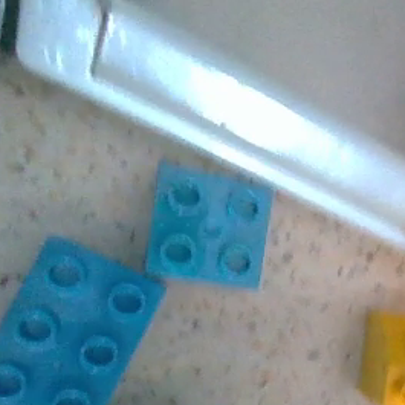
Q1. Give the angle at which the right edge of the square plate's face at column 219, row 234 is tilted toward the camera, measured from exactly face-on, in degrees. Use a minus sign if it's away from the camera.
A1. -6

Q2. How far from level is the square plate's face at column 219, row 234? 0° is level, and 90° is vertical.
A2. 1 degree

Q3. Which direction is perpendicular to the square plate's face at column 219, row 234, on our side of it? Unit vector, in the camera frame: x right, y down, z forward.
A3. (0.08, -0.04, -1.00)

